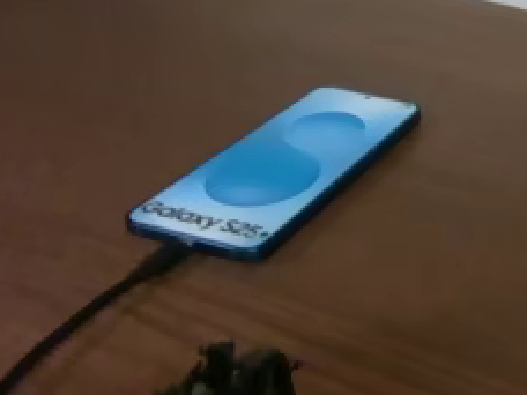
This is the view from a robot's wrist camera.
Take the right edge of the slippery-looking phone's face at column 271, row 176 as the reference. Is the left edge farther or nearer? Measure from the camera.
Farther.
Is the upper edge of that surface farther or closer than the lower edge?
Farther.
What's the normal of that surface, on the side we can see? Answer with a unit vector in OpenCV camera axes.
x=-0.14, y=-0.82, z=-0.55
